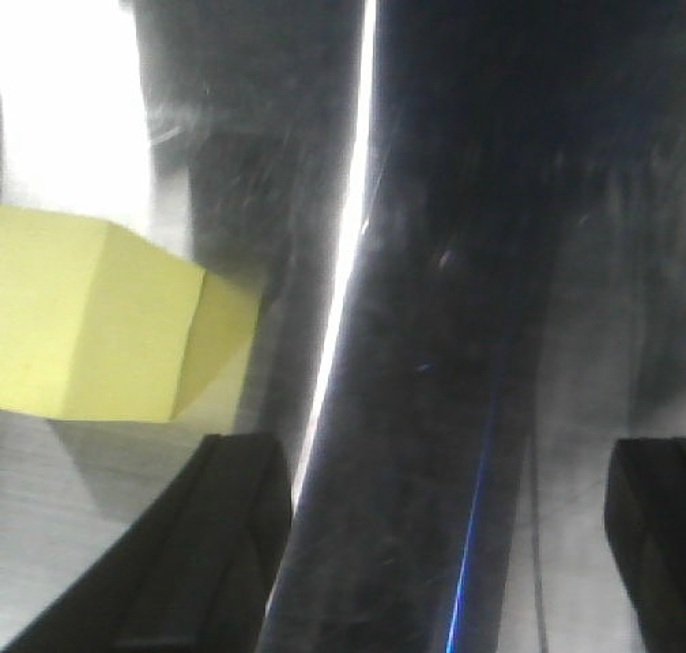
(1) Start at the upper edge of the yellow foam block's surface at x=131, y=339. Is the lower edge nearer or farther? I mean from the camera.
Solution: farther
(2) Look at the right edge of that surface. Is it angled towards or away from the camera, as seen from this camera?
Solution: away
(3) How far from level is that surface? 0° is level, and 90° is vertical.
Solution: 88 degrees
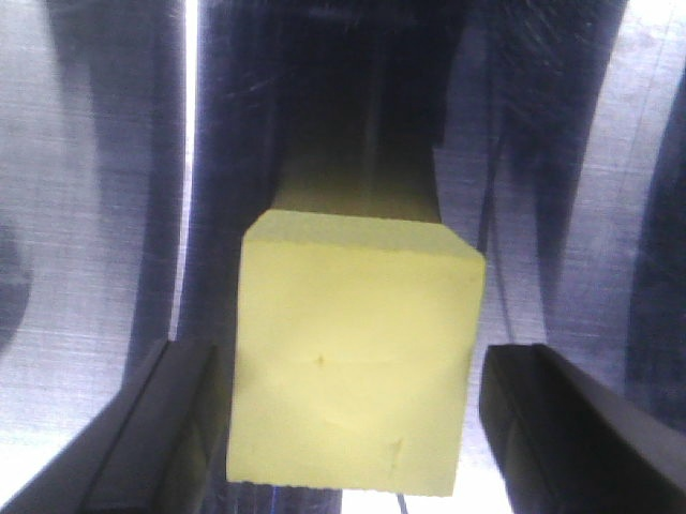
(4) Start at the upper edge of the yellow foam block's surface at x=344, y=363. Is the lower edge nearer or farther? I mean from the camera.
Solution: farther
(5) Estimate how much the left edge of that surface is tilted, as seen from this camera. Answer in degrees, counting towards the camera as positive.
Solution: 1
